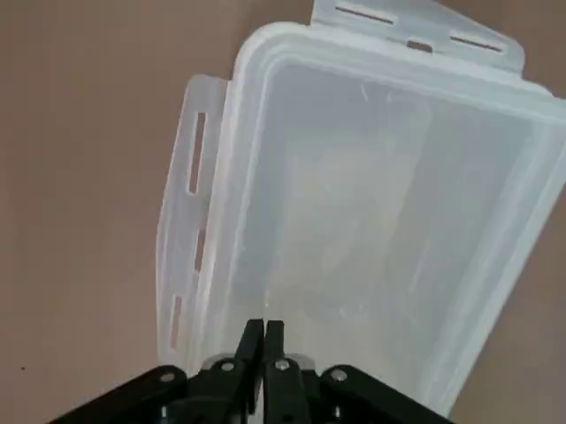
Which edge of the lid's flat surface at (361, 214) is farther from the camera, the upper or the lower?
lower
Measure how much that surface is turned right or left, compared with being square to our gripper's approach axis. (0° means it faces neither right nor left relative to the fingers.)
left by 1°
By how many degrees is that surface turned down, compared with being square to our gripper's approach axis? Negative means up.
11
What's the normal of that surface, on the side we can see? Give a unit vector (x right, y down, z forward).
(-0.02, 0.29, -0.96)
